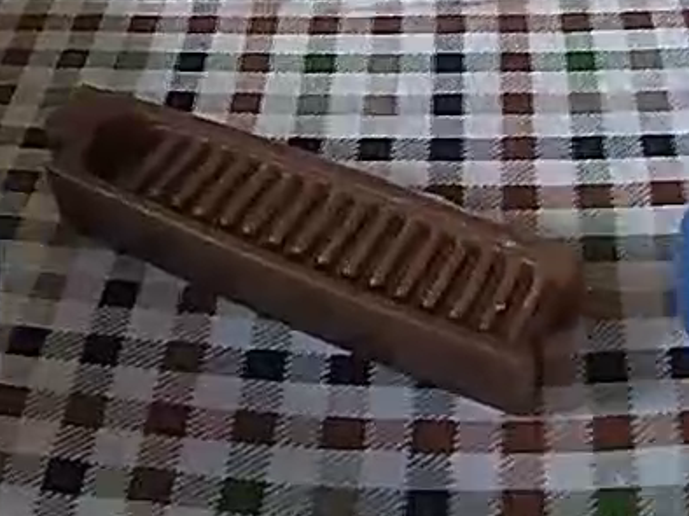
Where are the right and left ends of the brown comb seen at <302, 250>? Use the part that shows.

<572, 354> and <37, 131>

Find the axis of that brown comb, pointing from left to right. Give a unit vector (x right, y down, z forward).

[0.86, 0.35, -0.36]

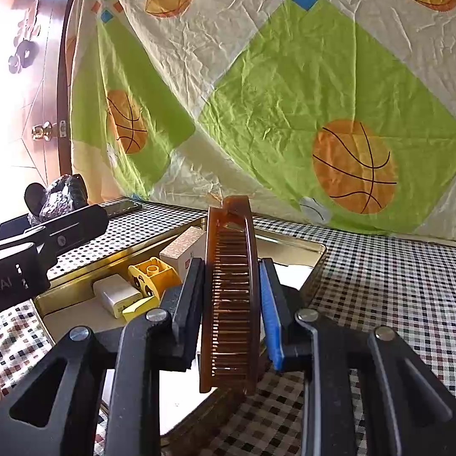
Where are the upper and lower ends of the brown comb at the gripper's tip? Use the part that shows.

<232, 195> and <228, 393>

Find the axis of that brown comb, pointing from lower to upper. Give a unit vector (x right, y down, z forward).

[0.03, -0.88, 0.48]

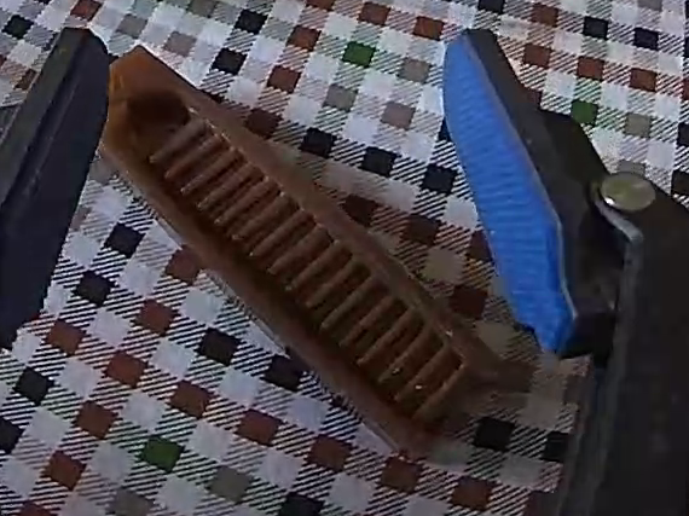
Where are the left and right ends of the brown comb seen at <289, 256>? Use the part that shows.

<112, 65> and <481, 428>

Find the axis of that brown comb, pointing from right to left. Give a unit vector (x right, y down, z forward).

[-0.70, -0.69, 0.20]

